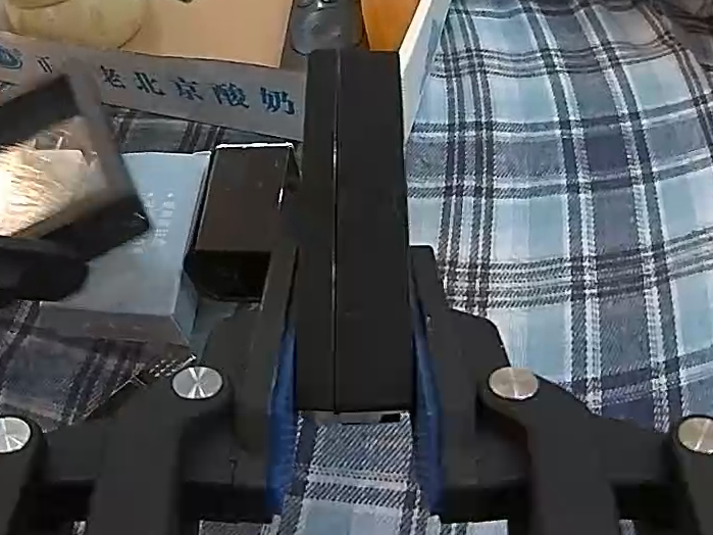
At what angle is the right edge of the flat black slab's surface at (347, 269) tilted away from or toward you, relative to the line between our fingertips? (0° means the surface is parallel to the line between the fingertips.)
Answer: 3° away
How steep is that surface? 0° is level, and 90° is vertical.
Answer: 12°
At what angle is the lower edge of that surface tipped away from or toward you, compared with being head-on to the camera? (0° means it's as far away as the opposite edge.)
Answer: 24° toward
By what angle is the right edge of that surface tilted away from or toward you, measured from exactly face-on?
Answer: 3° away
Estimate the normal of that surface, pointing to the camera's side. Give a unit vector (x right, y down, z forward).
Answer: x=0.07, y=-0.40, z=-0.91
